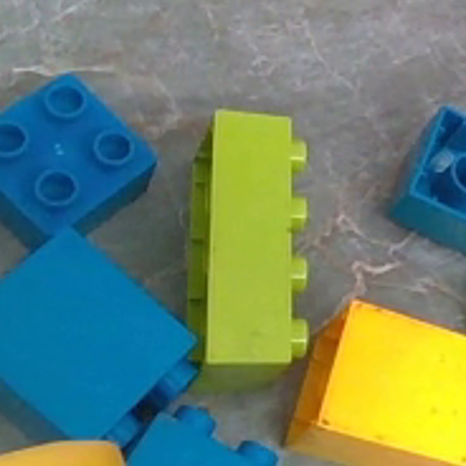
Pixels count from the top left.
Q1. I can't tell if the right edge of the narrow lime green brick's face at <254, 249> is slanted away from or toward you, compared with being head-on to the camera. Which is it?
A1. away from me

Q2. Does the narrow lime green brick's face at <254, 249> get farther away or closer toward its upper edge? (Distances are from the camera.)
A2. farther away

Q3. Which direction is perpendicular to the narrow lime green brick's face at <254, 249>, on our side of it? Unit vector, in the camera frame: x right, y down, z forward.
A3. [0.19, -0.33, -0.93]

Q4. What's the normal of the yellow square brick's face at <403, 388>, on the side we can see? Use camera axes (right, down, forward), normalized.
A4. [0.19, -0.32, -0.93]

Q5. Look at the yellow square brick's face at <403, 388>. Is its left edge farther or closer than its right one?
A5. closer

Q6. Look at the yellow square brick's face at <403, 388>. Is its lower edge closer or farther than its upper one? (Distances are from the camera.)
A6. closer

